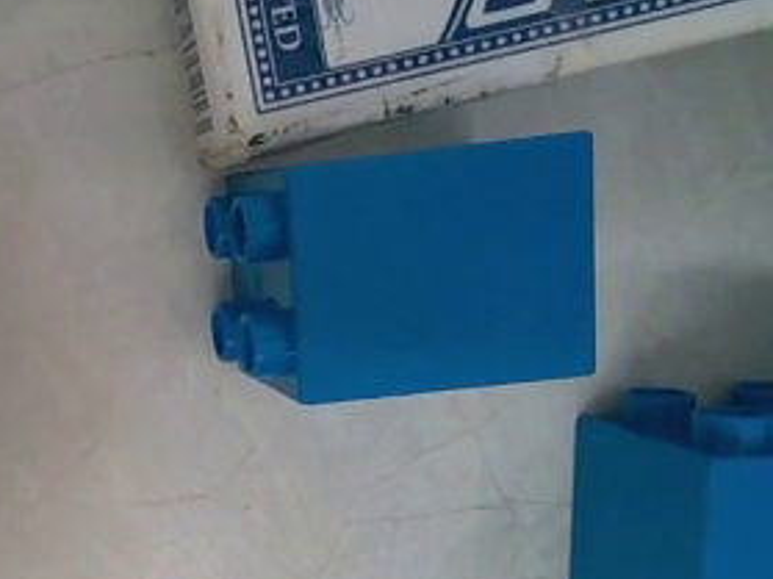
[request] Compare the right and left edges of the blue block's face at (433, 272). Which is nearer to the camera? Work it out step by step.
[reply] Normal (right, down, forward): (0.36, 0.07, -0.93)
Result: The left edge.
